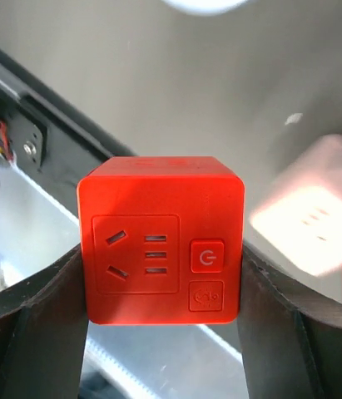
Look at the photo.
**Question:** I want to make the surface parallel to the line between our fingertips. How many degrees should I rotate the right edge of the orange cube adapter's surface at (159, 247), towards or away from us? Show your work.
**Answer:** Normal (right, down, forward): (0.02, 0.20, -0.98)
Line between the fingertips: (1.00, 0.01, 0.01)
Result: turn it 1 deg towards us

